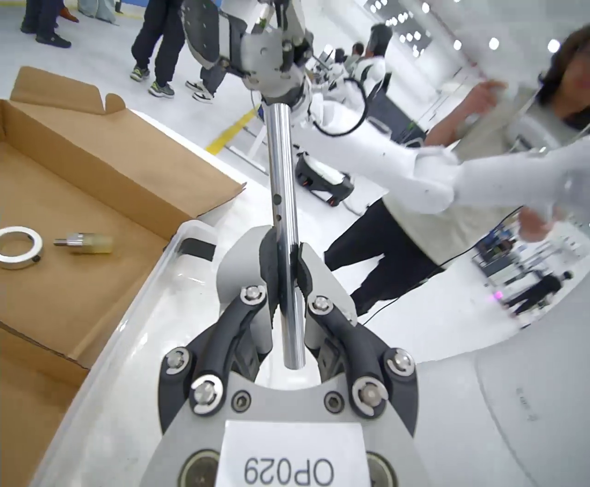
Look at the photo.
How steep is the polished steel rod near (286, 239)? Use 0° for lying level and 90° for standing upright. 38 degrees
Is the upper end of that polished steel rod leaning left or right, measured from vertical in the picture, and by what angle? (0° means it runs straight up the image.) left by 4 degrees
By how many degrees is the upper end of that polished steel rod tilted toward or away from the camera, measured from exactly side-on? toward by 3 degrees
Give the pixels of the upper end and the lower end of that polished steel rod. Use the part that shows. (277, 103) and (295, 369)
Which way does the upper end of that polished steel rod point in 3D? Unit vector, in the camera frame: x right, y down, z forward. (-0.06, -1.00, -0.06)
